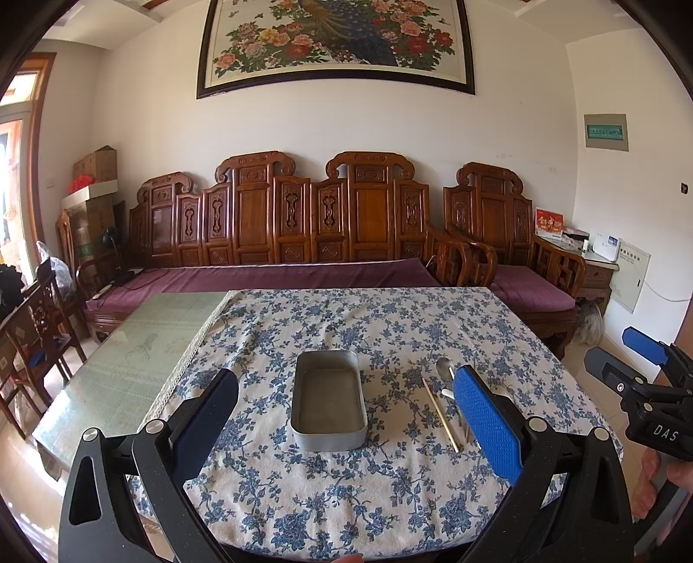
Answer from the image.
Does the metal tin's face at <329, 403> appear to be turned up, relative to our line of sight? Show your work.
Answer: Normal (right, down, forward): [0.00, -0.91, -0.41]
Result: Yes.
